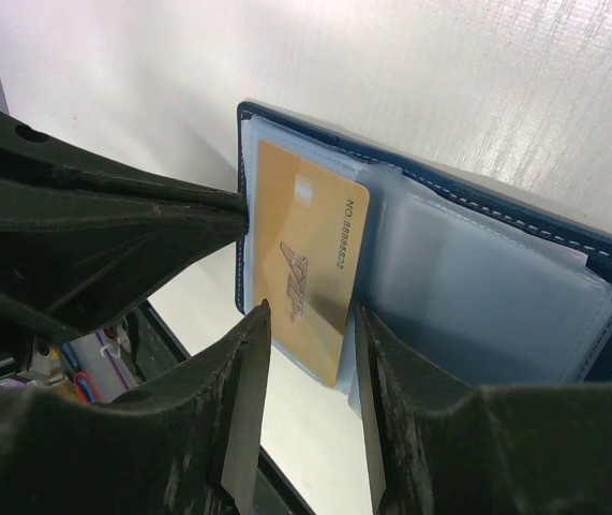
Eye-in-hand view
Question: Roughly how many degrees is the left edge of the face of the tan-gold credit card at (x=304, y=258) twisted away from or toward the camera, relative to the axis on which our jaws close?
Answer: 46 degrees away

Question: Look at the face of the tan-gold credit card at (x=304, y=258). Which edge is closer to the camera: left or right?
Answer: right

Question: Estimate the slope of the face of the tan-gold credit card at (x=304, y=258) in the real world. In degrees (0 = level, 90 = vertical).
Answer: 1 degree

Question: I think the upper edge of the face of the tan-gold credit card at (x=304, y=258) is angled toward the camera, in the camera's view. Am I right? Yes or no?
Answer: yes

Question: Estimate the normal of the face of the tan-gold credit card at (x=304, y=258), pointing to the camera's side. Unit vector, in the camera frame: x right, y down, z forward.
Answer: (-0.75, 0.30, -0.59)

